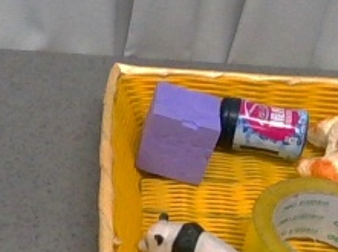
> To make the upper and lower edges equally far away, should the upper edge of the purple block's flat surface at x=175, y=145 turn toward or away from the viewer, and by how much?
Turn it away from the viewer by 34 deg
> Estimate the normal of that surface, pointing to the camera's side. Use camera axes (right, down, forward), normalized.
x=-0.06, y=0.53, z=-0.85
